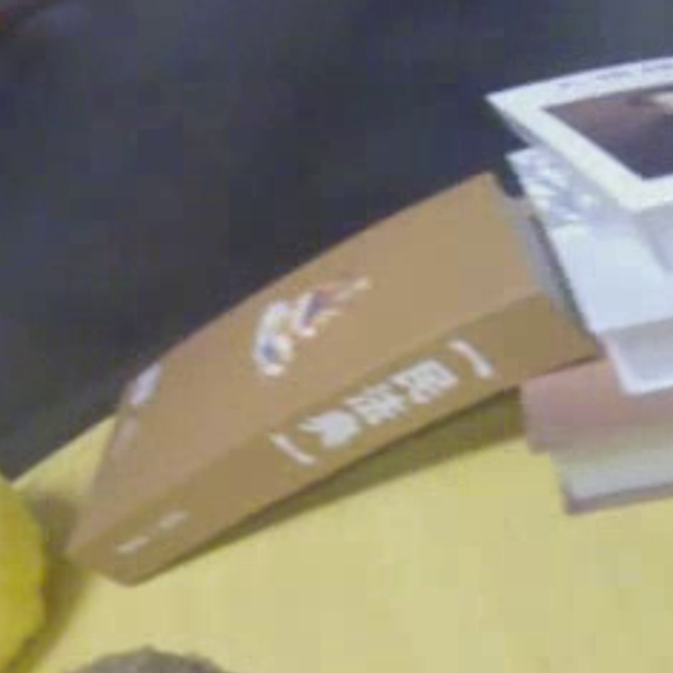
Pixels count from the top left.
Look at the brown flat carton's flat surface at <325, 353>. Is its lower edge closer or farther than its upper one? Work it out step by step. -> Normal (right, down, forward): (-0.65, -0.65, -0.39)
Result: closer
